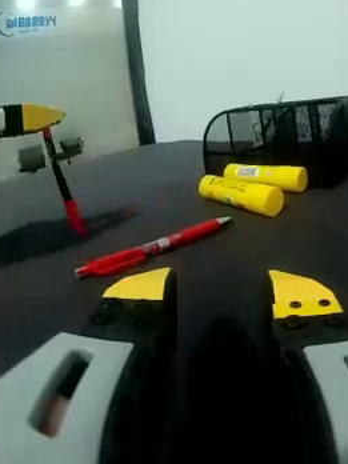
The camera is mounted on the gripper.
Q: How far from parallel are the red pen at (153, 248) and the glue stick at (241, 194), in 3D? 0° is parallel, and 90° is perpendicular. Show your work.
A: Ends: left (76, 274); right (230, 218)
Axis, right to left (right, down, forward): [-0.88, 0.34, -0.32]
Other ends: right (283, 204); left (199, 184)
Other axis, left to right: [0.50, 0.28, -0.82]
Result: 85°
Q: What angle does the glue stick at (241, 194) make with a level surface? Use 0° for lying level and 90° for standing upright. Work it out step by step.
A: Ends: right (283, 204); left (199, 184)
Axis, left to right (right, down, forward): [0.50, 0.28, -0.82]
Up: [-0.19, -0.89, -0.41]
Result: 1°
